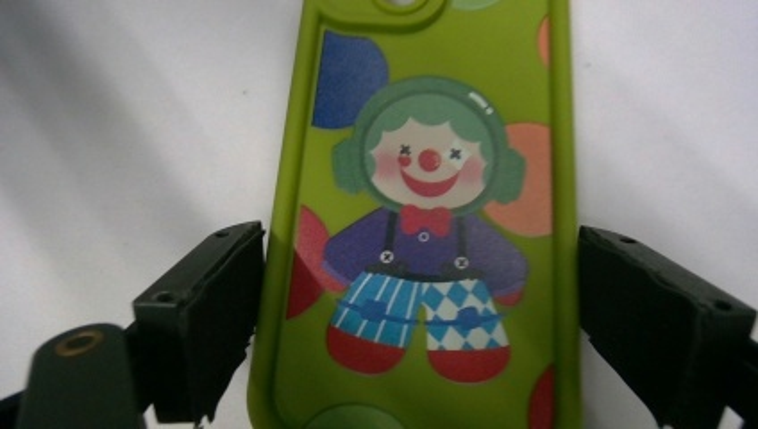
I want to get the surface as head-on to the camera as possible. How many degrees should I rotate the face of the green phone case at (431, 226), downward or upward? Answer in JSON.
{"turn": "down", "degrees": 12}

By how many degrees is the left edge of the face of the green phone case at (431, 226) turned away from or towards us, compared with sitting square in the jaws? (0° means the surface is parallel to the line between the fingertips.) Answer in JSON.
{"direction": "away", "degrees": 1}

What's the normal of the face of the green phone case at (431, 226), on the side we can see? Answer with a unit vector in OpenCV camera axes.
(-0.01, -0.23, -0.97)

